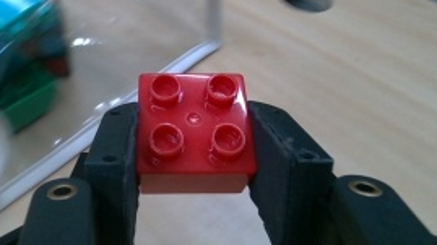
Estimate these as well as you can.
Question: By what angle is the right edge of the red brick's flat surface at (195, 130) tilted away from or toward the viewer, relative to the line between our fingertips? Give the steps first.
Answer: Normal (right, down, forward): x=0.10, y=-0.52, z=-0.85
Line between the fingertips: x=0.99, y=0.00, z=0.16
Result: 2° toward.

